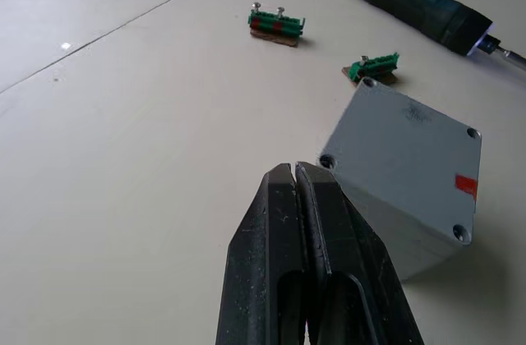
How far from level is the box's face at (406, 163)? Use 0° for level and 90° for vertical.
2°
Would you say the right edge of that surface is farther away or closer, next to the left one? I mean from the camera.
farther away
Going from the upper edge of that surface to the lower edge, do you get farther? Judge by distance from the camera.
nope
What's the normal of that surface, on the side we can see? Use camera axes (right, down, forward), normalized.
(0.17, -0.55, -0.82)
